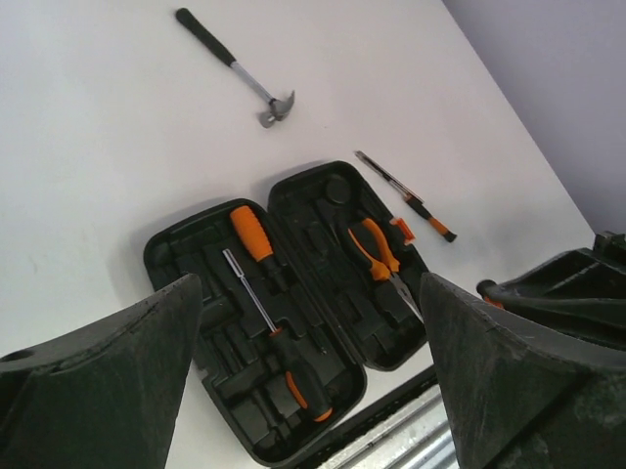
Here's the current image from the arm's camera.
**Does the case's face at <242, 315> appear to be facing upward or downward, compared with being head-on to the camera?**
up

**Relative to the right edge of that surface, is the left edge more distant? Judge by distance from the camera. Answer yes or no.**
no

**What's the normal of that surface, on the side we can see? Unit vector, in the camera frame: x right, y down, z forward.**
x=0.35, y=-0.38, z=-0.85

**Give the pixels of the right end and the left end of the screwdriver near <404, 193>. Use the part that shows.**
<453, 240> and <357, 149>

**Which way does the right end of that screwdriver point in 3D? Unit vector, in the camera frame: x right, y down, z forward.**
x=0.73, y=0.69, z=-0.02

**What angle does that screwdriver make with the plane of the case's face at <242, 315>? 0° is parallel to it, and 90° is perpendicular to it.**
0°

